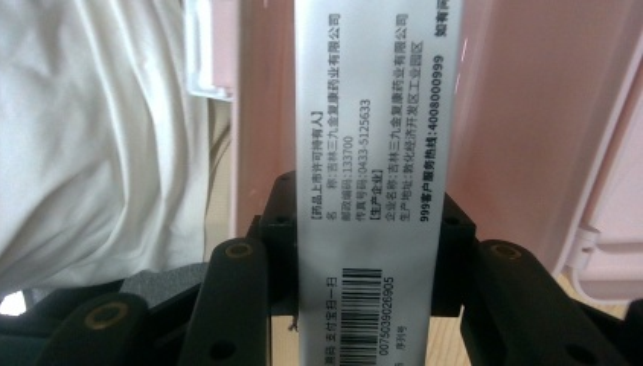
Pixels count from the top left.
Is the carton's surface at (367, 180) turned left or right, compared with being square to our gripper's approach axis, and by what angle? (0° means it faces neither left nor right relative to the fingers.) Left by 2 degrees
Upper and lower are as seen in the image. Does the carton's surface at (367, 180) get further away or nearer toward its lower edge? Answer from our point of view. Further away
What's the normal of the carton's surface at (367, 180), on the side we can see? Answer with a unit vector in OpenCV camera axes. (-0.03, 0.30, -0.95)
